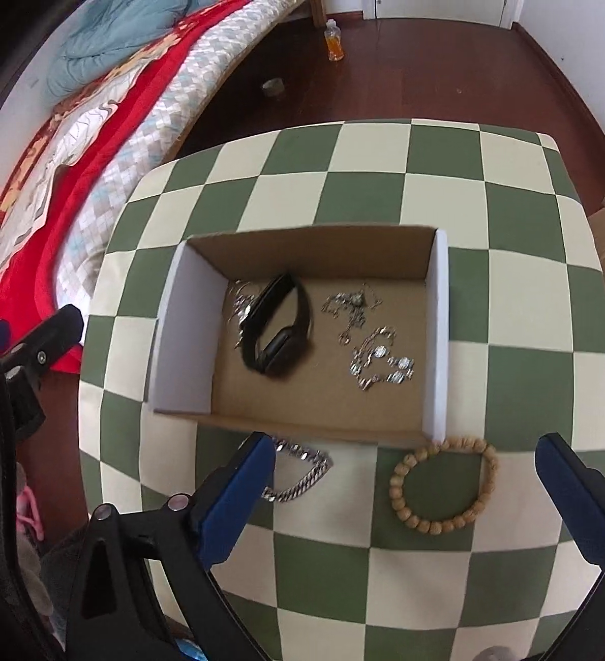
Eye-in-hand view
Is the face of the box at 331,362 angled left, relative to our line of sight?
yes
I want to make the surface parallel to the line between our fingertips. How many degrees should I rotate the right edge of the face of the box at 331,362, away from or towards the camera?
turn it 1° towards the camera
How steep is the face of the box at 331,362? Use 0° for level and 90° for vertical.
1°
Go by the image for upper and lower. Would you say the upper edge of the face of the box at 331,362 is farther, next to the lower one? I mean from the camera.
yes
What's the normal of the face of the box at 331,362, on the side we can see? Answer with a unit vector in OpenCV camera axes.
(-0.29, -0.25, -0.92)
